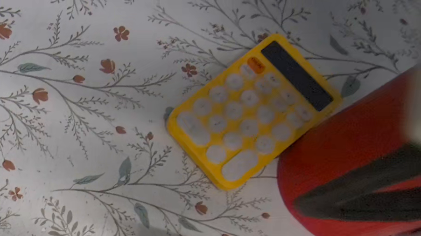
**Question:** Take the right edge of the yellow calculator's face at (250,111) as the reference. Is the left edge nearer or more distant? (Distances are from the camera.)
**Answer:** nearer

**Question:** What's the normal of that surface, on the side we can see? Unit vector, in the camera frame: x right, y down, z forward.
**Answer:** (0.52, -0.51, -0.68)

